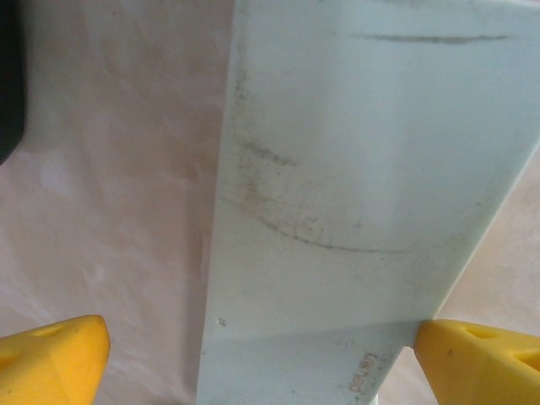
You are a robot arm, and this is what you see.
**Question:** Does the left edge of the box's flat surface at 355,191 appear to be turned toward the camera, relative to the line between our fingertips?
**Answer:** No

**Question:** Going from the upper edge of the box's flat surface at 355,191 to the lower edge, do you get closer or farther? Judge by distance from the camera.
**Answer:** Farther

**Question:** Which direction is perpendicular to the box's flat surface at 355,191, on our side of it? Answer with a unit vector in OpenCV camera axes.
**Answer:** [-0.25, 0.40, -0.88]

